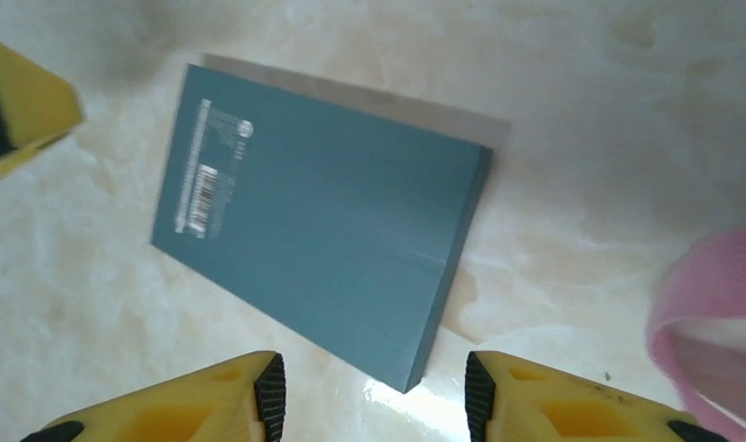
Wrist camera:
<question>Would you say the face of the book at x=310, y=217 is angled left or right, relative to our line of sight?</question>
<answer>left</answer>
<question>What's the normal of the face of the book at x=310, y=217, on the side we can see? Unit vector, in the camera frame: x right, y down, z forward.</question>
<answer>[-0.48, 0.05, -0.88]</answer>
